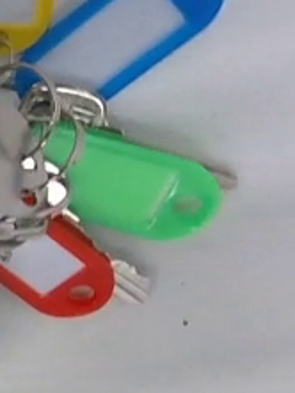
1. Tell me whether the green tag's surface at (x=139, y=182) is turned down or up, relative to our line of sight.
down
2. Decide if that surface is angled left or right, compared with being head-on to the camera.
right
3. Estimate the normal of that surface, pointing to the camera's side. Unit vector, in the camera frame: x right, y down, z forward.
x=0.26, y=0.26, z=-0.93
